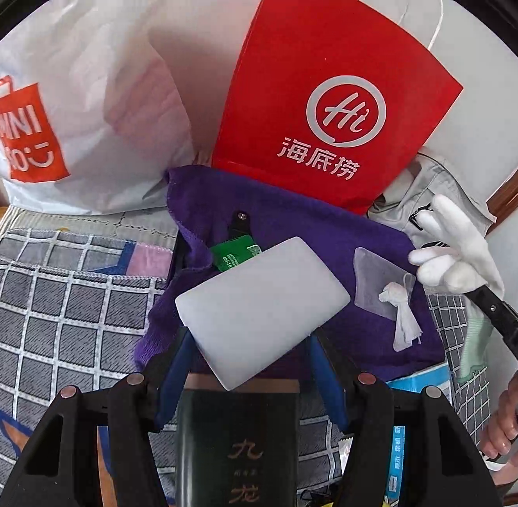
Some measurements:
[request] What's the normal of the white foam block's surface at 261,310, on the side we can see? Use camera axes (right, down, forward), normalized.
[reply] [0.15, -0.48, -0.86]
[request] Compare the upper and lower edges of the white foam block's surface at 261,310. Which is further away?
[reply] upper
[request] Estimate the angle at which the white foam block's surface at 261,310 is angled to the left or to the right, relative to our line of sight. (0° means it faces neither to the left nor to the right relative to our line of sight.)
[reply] right by 10°
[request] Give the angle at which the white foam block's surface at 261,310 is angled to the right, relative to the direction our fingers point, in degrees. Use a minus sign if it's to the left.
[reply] 8
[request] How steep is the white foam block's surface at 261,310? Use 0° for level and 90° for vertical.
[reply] 10°
